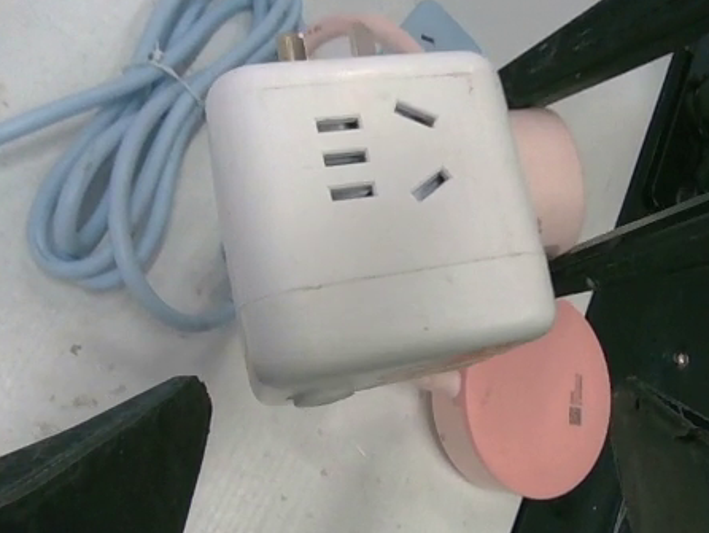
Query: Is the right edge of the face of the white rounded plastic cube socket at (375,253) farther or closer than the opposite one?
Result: Farther.
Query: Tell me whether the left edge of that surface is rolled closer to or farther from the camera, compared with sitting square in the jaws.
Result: Closer to the camera.
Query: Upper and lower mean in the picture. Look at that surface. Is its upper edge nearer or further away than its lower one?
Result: Further away.
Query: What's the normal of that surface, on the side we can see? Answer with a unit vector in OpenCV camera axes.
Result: [0.16, -0.25, -0.95]
